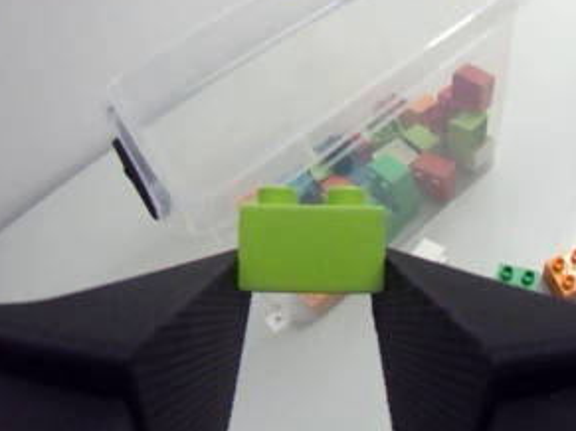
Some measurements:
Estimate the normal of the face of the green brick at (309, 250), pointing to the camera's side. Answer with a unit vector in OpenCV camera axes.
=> (-0.04, -0.02, -1.00)
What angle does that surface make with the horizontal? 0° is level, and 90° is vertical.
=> 41°.
